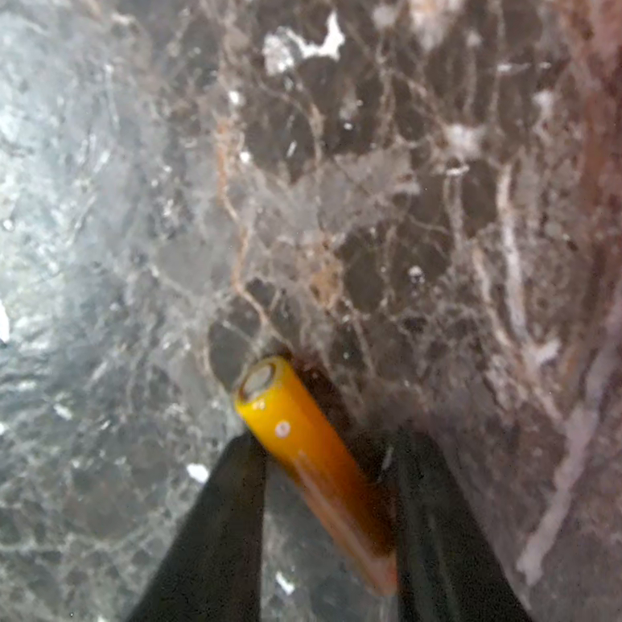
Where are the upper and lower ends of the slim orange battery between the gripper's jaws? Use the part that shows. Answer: (251, 367) and (401, 586)
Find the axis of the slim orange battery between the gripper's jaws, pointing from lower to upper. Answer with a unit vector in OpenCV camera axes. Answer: (-0.56, -0.77, -0.31)
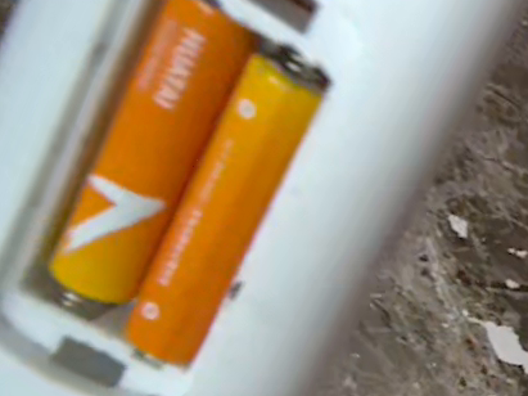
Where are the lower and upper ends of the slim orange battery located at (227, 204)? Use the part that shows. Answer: (154, 359) and (297, 56)
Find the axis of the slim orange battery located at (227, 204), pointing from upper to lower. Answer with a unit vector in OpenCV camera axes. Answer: (-0.39, 0.84, 0.37)
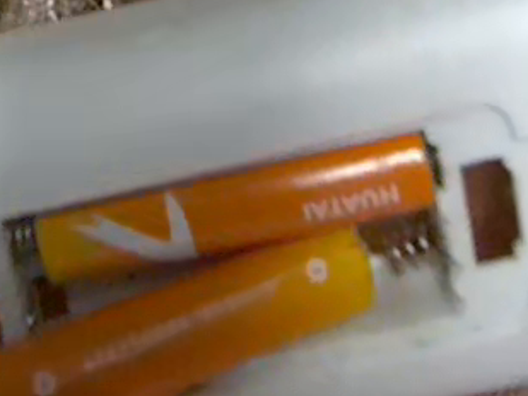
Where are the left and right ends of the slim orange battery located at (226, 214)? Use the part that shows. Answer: (20, 261) and (434, 167)
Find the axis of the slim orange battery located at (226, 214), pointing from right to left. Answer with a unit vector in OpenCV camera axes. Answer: (-0.98, 0.22, -0.03)
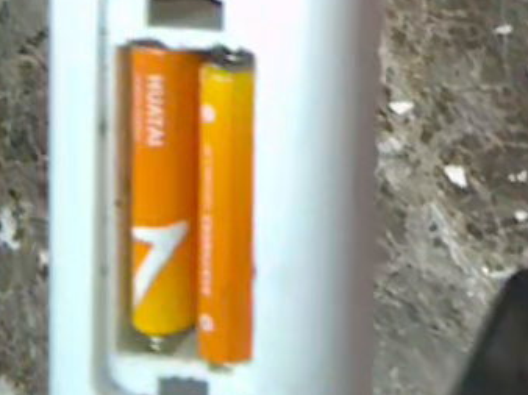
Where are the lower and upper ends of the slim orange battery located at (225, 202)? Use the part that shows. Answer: (224, 367) and (226, 50)
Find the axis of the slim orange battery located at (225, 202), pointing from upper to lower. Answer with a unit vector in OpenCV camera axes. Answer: (0.06, 0.92, 0.39)
